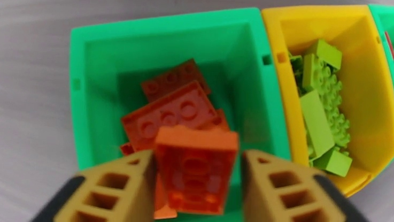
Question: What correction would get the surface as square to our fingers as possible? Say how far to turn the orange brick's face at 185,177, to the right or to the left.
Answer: turn it 4 degrees right

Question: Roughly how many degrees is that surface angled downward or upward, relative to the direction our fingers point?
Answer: 7 degrees up

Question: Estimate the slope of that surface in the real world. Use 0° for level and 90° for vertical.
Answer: 39 degrees

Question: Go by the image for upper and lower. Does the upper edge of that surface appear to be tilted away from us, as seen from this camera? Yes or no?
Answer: no

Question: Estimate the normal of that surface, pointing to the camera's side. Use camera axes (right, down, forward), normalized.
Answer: (-0.06, 0.58, -0.82)

